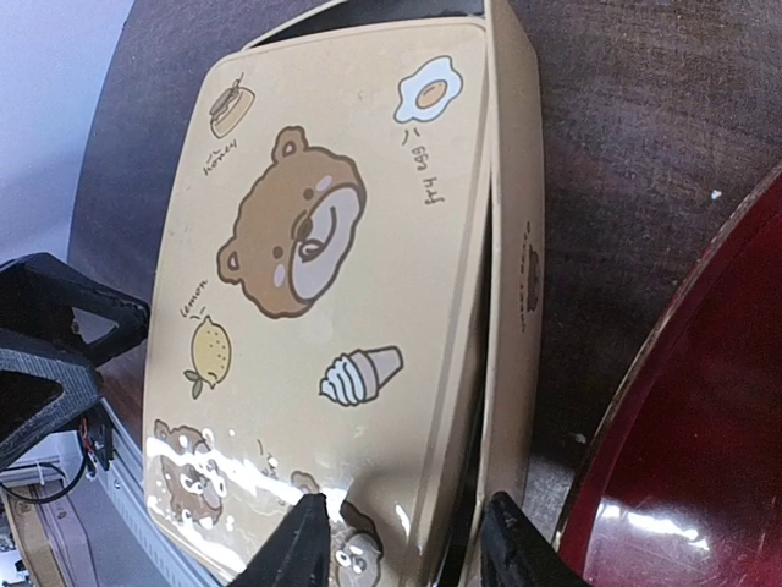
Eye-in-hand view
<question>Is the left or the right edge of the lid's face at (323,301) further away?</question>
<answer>left</answer>
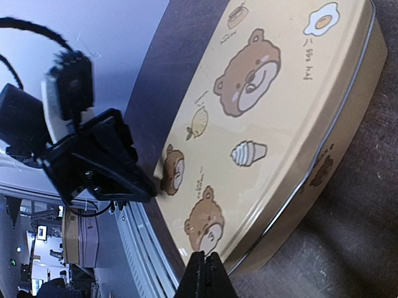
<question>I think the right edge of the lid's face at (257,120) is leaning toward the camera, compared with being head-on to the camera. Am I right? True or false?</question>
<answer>true</answer>
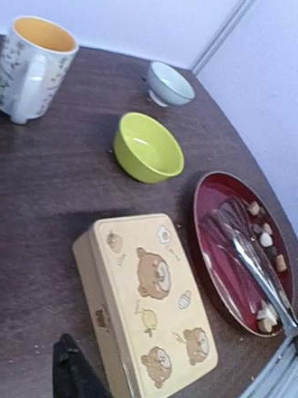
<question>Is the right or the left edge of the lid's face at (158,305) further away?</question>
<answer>right</answer>
